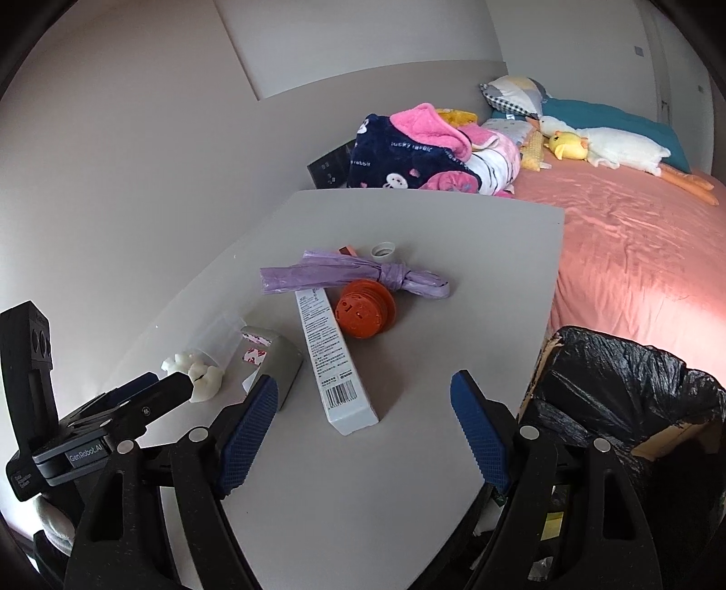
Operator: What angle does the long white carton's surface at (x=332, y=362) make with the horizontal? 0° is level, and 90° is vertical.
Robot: 1°
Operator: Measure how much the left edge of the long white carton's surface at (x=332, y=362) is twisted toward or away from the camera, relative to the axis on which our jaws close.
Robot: Away by 17°
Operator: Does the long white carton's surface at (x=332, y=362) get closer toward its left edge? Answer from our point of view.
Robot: No
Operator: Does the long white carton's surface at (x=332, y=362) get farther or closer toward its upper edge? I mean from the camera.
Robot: Farther
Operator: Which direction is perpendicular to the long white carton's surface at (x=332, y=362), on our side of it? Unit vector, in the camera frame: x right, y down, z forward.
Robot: [-0.29, -0.70, -0.66]
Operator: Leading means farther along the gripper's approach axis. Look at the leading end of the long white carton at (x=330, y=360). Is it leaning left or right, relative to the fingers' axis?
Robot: Left
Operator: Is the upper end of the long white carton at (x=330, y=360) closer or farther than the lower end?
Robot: Farther
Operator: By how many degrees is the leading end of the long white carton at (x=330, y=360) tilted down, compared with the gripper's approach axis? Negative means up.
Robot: -25
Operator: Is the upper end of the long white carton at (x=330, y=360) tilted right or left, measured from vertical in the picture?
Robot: Left
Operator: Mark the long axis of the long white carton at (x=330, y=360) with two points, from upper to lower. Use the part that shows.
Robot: (x=308, y=288) and (x=355, y=432)
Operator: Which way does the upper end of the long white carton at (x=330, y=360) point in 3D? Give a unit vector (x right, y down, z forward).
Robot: [-0.32, -0.58, 0.75]
